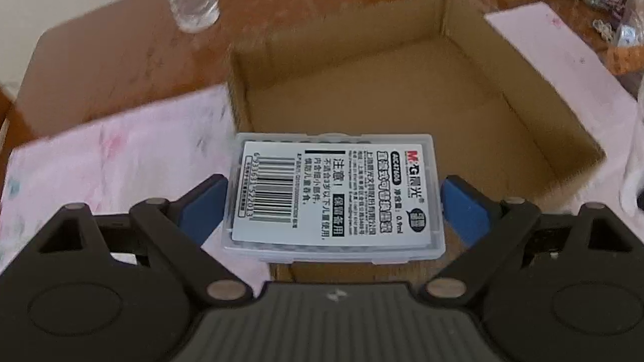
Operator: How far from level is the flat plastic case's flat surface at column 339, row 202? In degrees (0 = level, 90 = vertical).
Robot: 7 deg
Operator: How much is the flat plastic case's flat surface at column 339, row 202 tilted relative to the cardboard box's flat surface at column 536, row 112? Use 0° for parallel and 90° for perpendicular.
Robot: 90 deg
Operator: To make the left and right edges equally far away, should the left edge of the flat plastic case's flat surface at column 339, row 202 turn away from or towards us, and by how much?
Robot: 0 deg
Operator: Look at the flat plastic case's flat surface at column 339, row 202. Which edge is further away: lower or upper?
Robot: the upper edge
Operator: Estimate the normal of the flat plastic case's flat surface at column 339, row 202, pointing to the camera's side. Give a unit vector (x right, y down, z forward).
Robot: (-0.04, -0.39, -0.92)
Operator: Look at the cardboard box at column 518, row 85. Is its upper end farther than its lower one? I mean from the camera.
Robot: yes
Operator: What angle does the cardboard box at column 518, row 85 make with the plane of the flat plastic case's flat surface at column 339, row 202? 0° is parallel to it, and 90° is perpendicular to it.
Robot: 6 deg
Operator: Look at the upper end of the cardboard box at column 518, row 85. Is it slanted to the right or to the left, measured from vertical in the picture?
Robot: to the left
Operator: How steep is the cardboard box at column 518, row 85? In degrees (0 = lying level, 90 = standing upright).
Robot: 1 deg
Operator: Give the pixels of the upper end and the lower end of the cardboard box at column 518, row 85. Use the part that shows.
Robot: column 444, row 1 and column 585, row 173
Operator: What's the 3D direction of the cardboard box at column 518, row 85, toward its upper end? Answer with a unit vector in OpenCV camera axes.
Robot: (-0.30, -0.83, 0.47)
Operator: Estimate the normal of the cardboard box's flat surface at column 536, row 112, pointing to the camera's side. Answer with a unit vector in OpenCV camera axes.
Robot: (-0.95, 0.29, -0.07)
